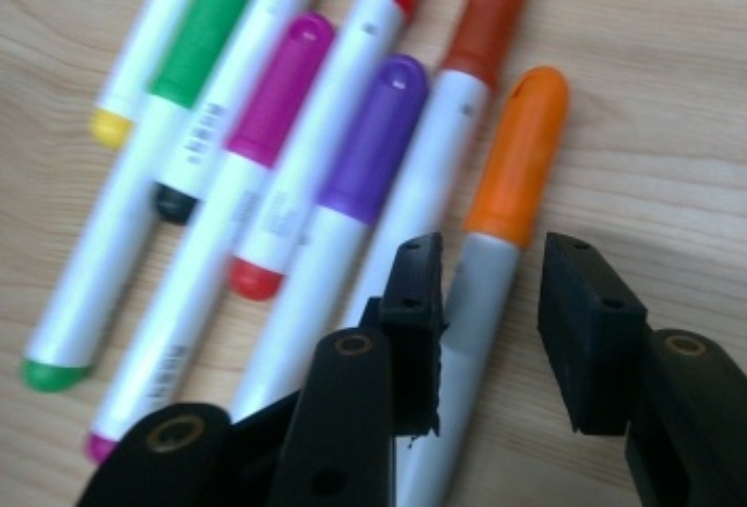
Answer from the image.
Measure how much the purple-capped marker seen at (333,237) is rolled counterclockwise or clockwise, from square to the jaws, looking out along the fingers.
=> 24° clockwise.
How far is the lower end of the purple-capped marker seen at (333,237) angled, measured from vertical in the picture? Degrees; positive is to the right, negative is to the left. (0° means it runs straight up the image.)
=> -24
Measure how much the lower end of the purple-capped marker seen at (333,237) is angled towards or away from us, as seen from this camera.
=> 1° away from us.
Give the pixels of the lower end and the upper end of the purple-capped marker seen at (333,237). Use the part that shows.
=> (251,424) and (411,59)
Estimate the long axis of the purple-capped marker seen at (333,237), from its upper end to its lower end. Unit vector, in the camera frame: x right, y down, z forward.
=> x=-0.39, y=0.92, z=0.01
